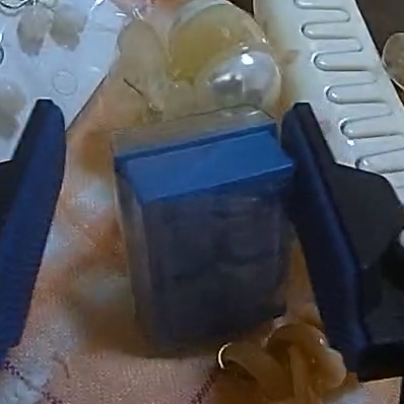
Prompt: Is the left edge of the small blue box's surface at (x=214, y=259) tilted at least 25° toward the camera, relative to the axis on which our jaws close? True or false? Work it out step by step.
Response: Normal (right, down, forward): x=0.28, y=0.57, z=-0.77
Line between the fingertips: x=1.00, y=-0.01, z=0.05
Result: False

